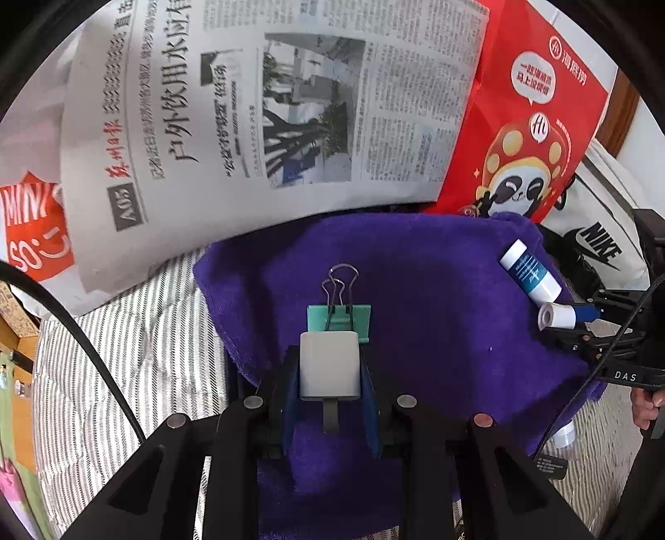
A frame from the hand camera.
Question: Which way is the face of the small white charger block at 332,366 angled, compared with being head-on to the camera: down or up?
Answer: up

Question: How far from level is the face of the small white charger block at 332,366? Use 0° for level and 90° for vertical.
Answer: 7 deg

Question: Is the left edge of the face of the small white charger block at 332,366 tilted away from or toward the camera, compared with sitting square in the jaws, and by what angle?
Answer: 3 deg toward the camera

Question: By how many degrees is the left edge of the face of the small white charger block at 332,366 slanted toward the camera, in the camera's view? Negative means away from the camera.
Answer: 5

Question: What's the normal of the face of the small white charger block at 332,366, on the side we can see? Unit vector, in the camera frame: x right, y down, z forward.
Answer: x=0.09, y=-0.50, z=-0.86

